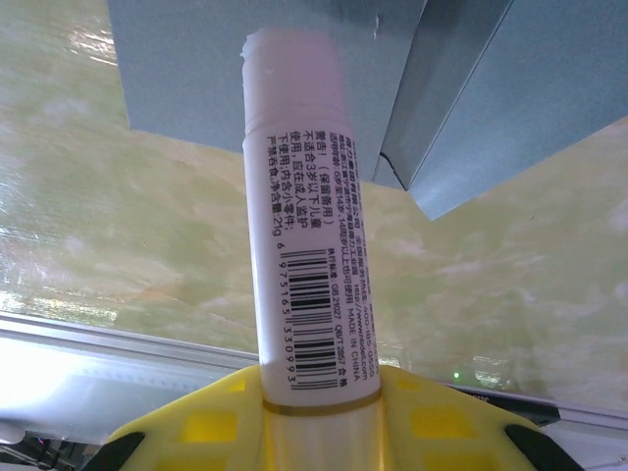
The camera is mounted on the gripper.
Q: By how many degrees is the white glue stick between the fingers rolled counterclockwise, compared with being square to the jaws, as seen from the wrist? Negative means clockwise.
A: 5
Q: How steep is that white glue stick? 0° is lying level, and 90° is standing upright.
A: 53 degrees
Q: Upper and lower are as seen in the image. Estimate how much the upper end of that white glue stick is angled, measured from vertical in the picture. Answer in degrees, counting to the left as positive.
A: 6
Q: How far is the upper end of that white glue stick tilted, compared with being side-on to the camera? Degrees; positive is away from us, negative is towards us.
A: 8
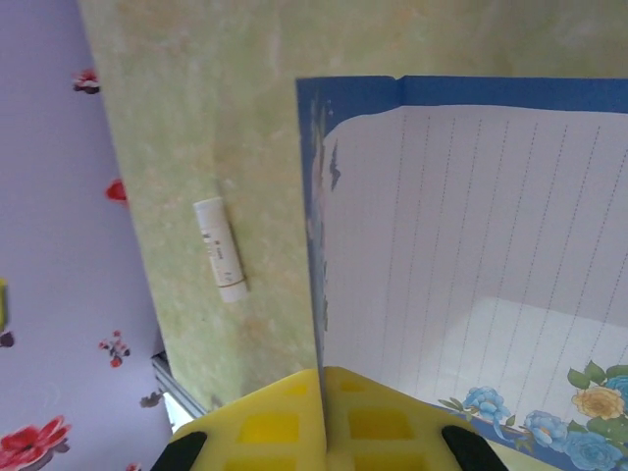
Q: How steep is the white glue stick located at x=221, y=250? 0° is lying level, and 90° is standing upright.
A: 1 degree
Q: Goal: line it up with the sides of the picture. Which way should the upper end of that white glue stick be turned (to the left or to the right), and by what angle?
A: turn it 16 degrees right
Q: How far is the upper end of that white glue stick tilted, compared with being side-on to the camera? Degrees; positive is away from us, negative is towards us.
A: -6
